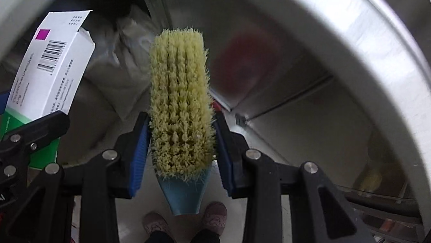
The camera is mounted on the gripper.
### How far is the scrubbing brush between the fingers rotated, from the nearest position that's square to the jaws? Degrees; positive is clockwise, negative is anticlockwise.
-3

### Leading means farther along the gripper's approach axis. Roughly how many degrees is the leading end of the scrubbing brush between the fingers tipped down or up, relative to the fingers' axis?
58 deg up.

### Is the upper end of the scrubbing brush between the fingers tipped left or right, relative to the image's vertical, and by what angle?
2 deg left.

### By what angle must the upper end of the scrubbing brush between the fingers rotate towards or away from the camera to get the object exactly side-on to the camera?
Turn it 1 deg towards the camera.

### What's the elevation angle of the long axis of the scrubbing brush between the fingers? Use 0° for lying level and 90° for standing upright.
3 deg.

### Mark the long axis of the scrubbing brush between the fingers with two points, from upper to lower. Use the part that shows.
<177, 29> and <184, 214>

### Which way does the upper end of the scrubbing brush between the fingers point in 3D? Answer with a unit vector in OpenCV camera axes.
(-0.06, -1.00, 0.01)

